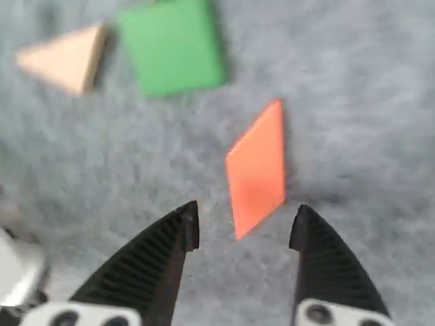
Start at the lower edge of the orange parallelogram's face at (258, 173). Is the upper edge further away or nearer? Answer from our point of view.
Nearer

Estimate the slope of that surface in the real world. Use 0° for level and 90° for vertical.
5°

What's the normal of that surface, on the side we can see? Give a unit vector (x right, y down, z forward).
x=-0.04, y=0.45, z=-0.89

